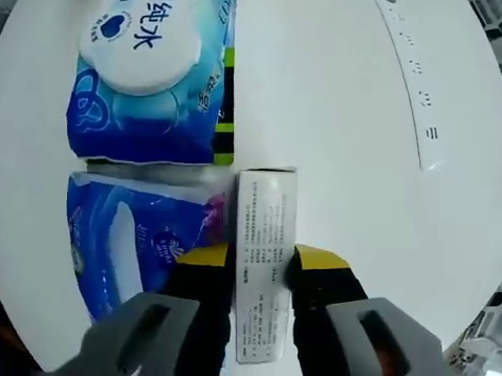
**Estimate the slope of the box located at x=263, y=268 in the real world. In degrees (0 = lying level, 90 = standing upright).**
1 degree

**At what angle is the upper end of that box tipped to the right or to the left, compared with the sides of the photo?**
3 degrees right

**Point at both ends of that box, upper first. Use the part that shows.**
x=267, y=169 and x=258, y=364

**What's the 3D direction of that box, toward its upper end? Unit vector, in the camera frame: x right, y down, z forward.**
x=0.04, y=-1.00, z=-0.02

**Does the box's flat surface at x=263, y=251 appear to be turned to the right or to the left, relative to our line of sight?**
Right

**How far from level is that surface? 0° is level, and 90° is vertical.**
4 degrees

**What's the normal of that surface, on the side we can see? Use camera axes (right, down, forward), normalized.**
x=0.10, y=0.00, z=-1.00

